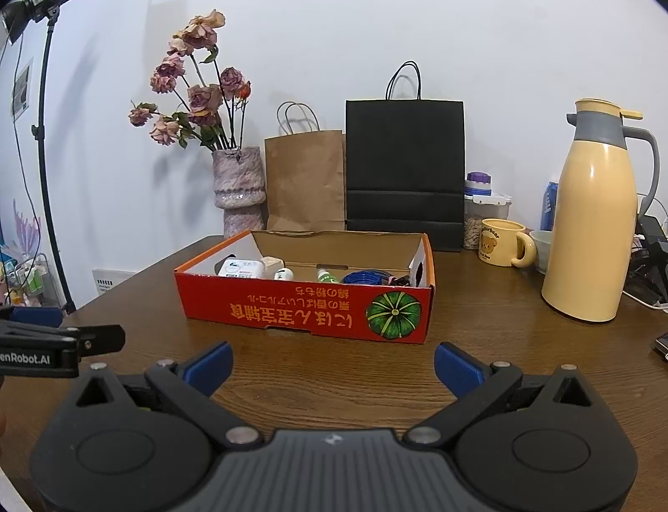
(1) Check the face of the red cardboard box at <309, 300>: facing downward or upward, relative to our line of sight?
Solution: down
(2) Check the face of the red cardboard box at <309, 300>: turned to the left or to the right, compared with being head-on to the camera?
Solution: left
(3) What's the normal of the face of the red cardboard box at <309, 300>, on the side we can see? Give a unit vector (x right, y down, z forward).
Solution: (-0.23, 0.35, -0.91)
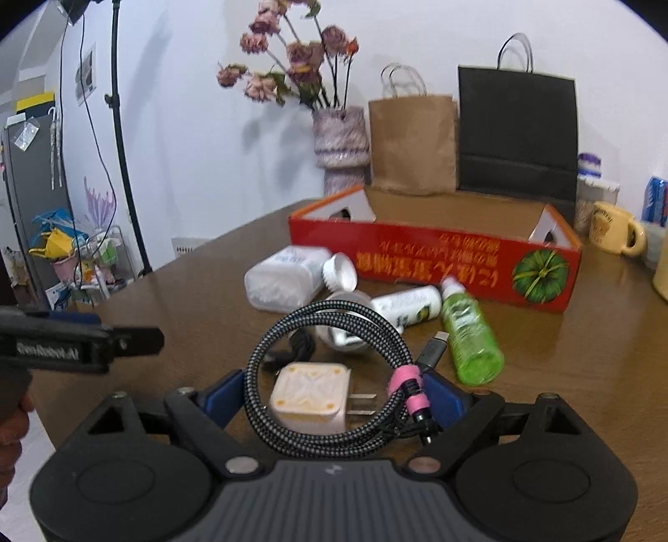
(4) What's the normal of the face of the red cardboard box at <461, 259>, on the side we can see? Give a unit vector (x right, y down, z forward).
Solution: (-0.45, 0.43, -0.78)
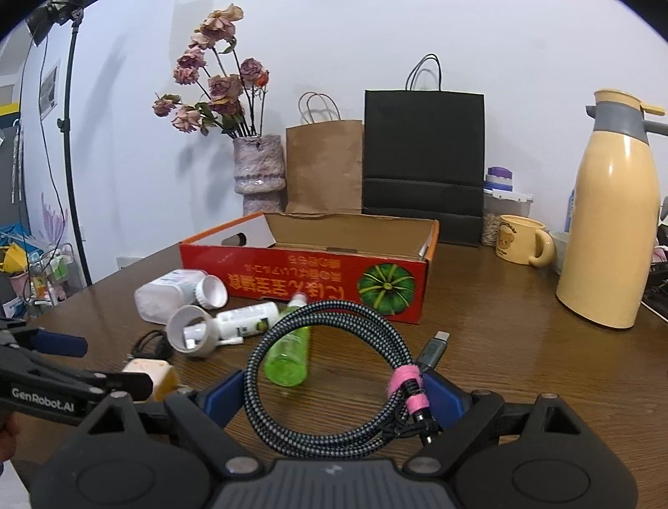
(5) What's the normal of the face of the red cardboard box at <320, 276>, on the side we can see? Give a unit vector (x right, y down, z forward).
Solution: (-0.34, 0.33, -0.88)
